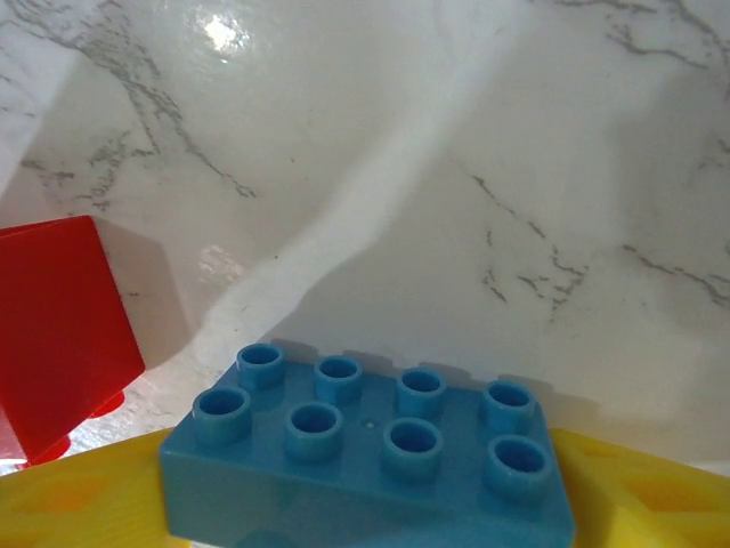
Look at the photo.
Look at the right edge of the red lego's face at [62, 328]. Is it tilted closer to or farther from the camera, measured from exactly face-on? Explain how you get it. Normal (right, down, forward): [0.96, -0.11, -0.26]
Result: Farther.
